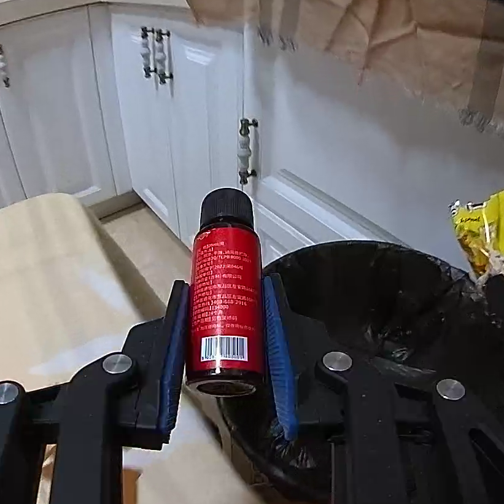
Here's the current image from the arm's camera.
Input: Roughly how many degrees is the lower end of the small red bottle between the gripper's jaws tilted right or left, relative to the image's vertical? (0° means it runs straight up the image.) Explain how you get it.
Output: Ends: lower x=224, y=396; upper x=225, y=188
Result: 0°
